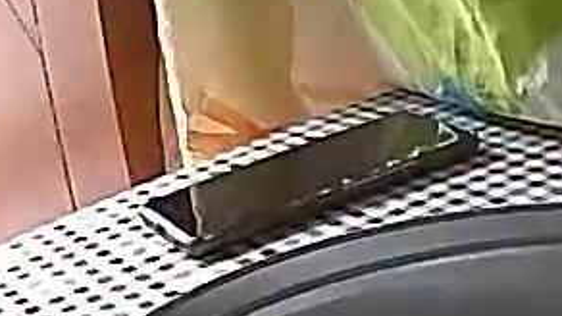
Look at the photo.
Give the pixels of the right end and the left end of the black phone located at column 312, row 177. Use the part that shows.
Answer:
column 474, row 122 and column 151, row 235
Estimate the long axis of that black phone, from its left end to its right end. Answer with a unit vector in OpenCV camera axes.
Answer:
x=0.90, y=-0.29, z=0.32
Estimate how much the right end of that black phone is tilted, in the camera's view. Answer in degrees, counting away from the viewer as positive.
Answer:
20
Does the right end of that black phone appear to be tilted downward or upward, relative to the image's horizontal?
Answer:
Up
